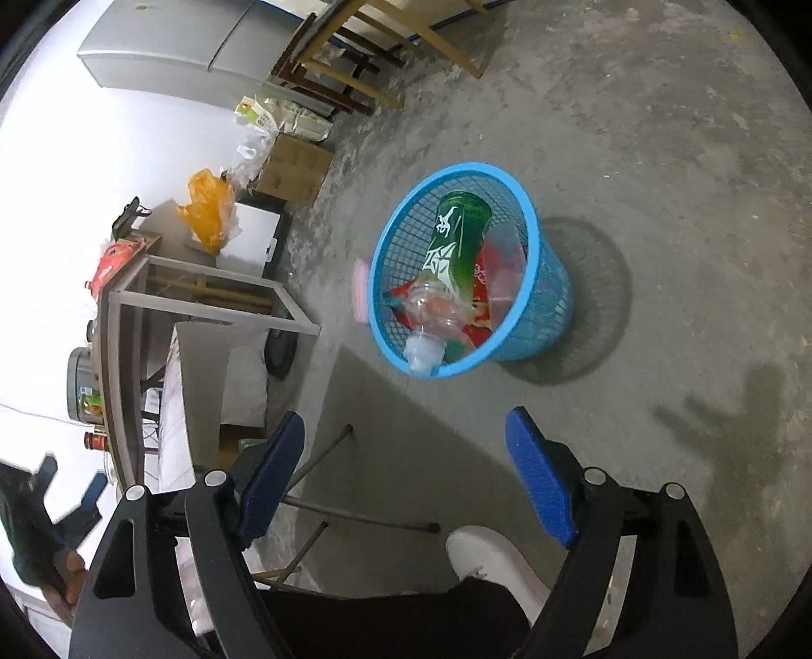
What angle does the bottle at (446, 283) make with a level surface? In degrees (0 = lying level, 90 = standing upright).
12°
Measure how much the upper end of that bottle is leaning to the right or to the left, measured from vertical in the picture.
right by 15°
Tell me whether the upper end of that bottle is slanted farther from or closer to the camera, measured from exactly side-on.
farther
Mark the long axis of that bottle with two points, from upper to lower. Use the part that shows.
(470, 192) and (420, 374)
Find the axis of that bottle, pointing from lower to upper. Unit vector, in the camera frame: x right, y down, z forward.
x=0.29, y=-0.94, z=0.19
